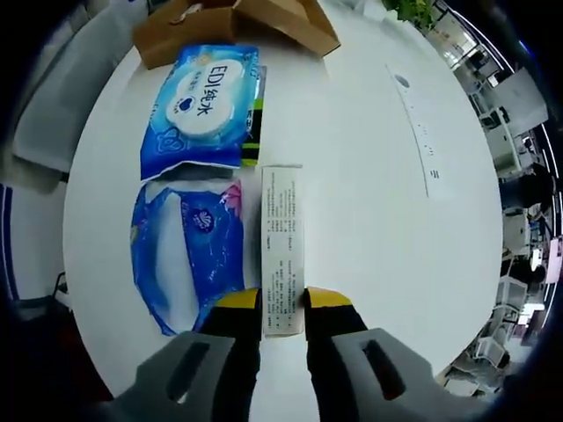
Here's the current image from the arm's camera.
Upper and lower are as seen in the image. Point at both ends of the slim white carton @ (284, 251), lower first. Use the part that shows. (285, 337) and (282, 165)
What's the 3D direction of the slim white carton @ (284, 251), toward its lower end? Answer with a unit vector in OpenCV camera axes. (0.01, 0.96, -0.28)
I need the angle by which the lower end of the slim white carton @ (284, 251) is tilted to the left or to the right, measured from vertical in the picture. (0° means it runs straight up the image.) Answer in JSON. {"direction": "right", "degrees": 1}
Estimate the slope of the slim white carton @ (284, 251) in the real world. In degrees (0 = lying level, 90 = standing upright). 8 degrees
